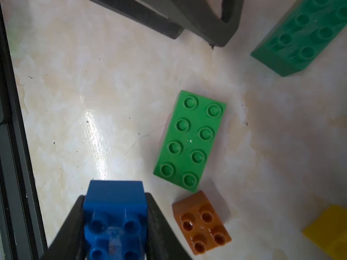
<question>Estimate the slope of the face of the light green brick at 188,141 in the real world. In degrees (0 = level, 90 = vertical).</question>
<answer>1 degree</answer>
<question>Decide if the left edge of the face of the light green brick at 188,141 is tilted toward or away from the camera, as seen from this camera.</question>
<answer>toward the camera</answer>
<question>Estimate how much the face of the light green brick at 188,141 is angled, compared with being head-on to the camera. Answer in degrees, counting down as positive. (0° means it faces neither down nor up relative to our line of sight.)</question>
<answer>4</answer>
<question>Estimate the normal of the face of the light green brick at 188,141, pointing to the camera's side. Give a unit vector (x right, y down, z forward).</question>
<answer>[0.09, 0.01, -1.00]</answer>
